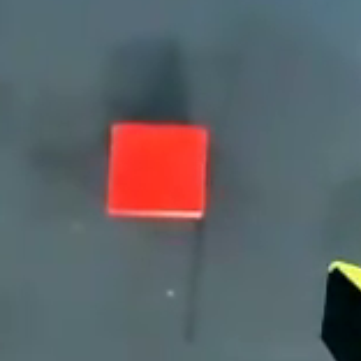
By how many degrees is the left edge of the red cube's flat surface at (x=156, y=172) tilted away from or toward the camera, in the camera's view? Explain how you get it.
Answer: Normal (right, down, forward): [0.06, 0.01, -1.00]
Result: 1° toward
